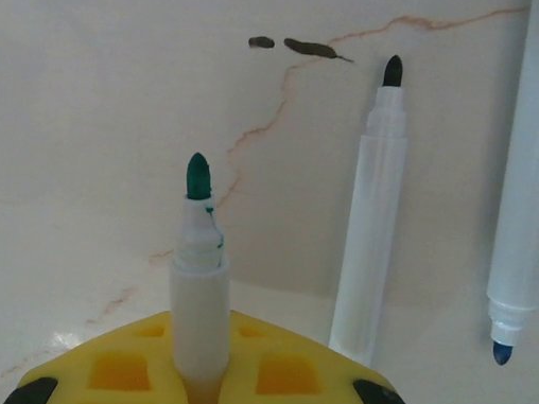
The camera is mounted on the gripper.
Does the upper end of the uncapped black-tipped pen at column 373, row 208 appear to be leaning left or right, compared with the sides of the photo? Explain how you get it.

Ends: upper column 396, row 55; lower column 349, row 360
Result: right

